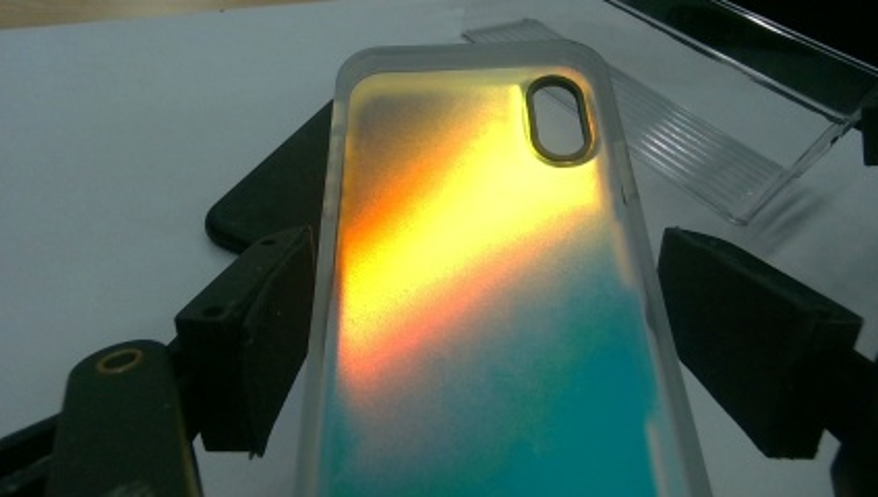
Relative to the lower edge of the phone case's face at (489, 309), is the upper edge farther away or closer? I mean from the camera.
Farther away
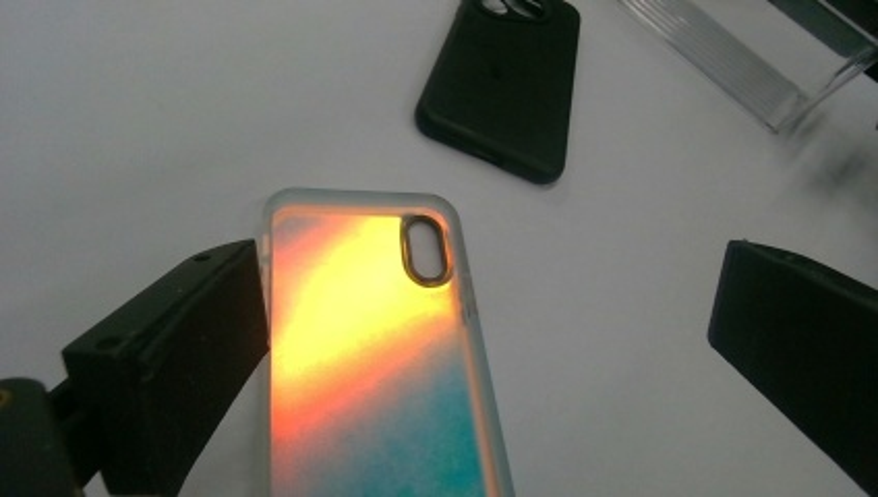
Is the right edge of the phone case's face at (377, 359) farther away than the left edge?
Yes
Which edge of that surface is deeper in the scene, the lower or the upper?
Upper
